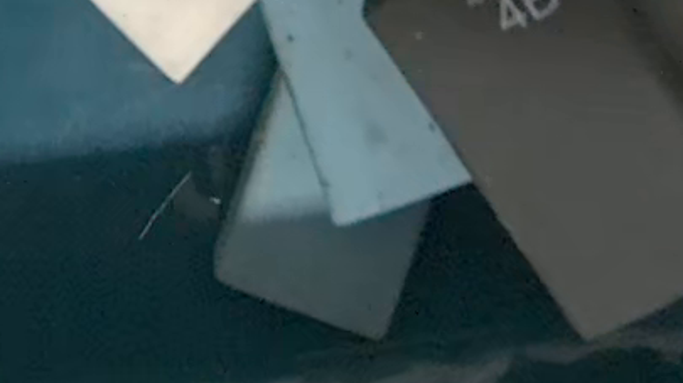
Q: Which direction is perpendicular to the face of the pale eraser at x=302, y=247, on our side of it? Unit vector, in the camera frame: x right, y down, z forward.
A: [0.08, 0.51, -0.86]
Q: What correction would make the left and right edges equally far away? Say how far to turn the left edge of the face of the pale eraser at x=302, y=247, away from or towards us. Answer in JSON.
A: {"turn": "away", "degrees": 3}
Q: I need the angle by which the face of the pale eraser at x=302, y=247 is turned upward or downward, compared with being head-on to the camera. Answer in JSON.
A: {"direction": "down", "degrees": 33}
